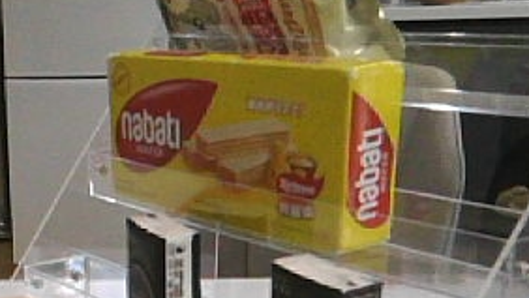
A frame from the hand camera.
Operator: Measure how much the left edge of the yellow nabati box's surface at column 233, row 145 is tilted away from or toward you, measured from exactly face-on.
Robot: away by 47 degrees
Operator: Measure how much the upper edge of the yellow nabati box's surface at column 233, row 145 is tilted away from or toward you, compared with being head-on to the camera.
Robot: toward by 10 degrees
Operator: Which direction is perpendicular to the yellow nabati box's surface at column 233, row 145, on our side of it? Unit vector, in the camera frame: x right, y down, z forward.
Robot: [-0.71, 0.12, -0.69]
